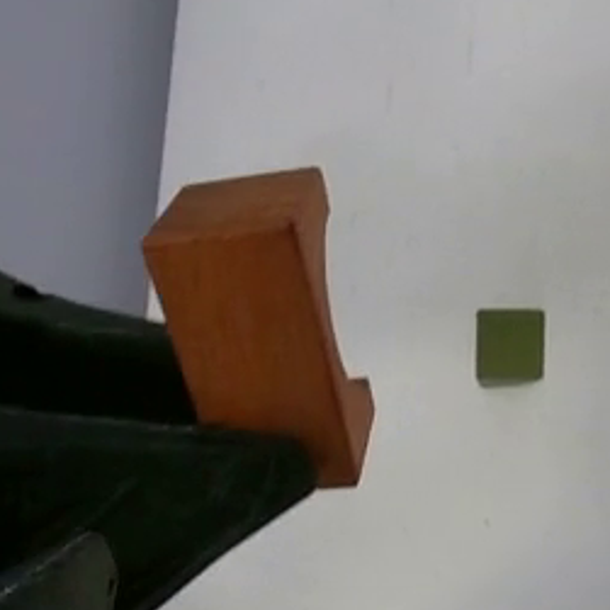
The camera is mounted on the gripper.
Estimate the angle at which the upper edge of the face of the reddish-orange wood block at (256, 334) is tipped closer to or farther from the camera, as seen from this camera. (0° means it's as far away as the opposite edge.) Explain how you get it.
Normal (right, down, forward): x=-0.18, y=0.42, z=-0.89
Result: Closer by 27°.

